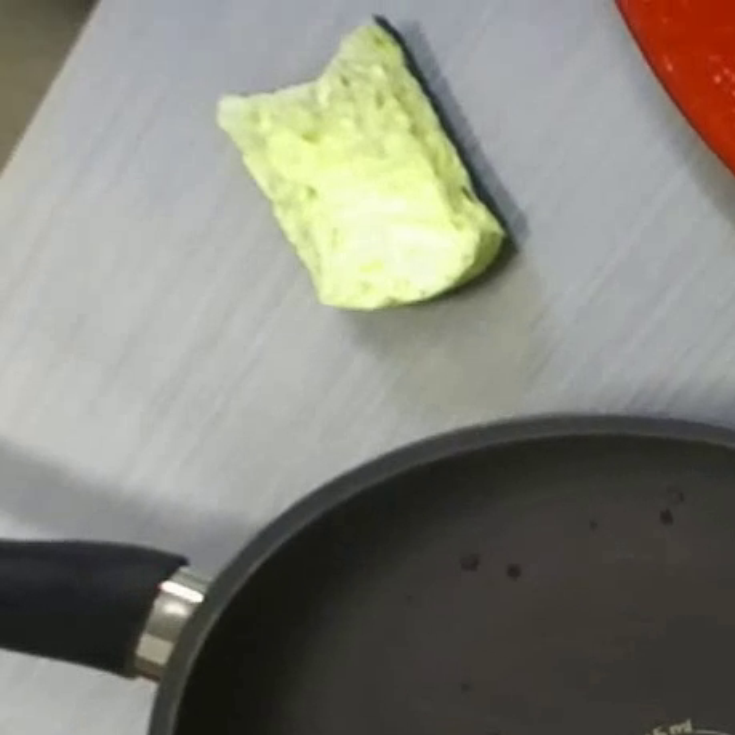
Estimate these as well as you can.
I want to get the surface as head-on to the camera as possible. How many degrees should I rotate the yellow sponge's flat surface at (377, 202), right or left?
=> turn it right by 27 degrees
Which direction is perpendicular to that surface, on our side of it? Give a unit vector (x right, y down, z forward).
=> [-0.45, 0.19, -0.87]
